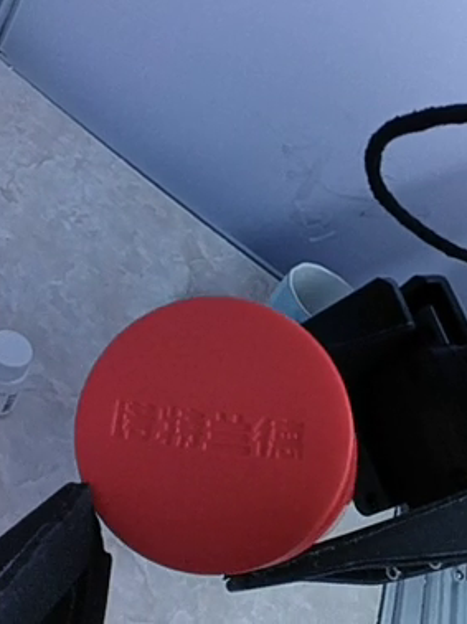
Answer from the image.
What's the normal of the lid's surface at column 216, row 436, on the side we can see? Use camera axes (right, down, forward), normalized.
[-0.20, -0.32, -0.92]
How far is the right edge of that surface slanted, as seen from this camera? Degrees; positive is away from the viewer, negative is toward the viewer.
-14
